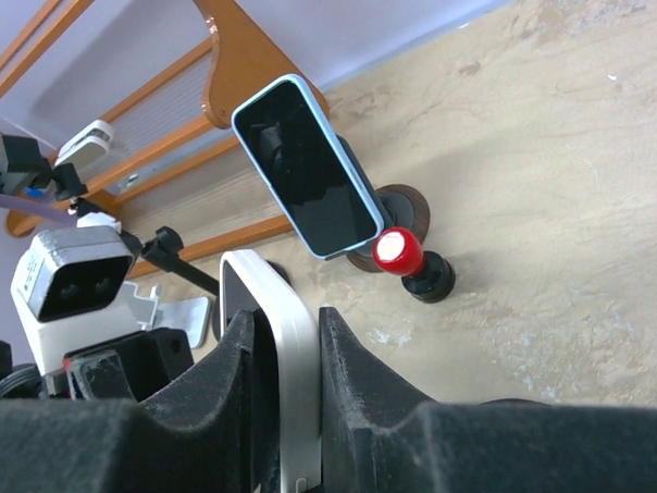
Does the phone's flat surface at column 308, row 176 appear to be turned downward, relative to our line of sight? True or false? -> true
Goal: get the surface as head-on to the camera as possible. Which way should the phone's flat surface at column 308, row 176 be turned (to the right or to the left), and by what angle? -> turn it right by 24°
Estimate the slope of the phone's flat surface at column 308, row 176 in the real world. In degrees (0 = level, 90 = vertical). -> 54°
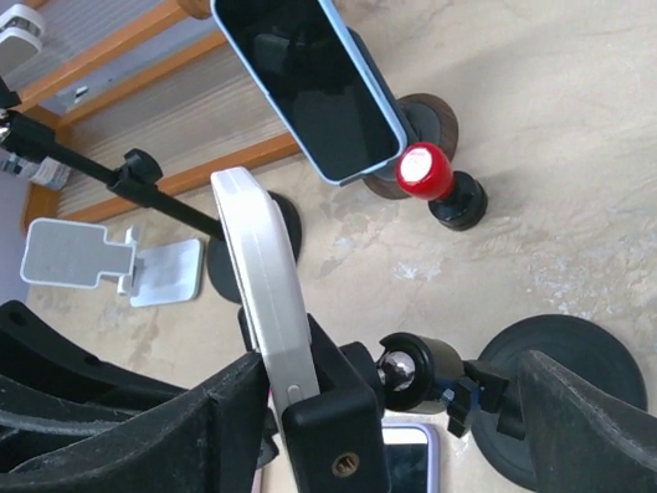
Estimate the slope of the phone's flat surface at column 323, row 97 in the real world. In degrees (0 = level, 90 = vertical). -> 54°
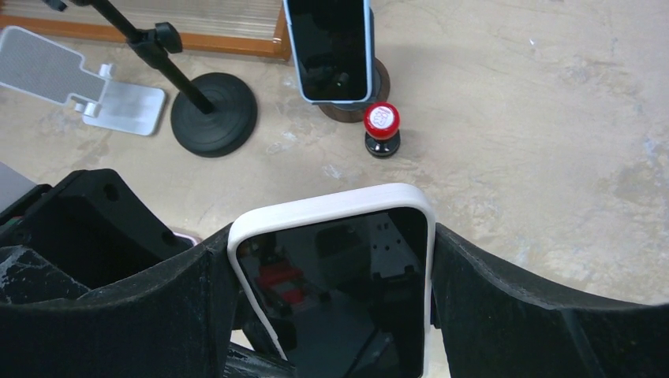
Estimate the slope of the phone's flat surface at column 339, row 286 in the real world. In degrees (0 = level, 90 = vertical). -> 48°
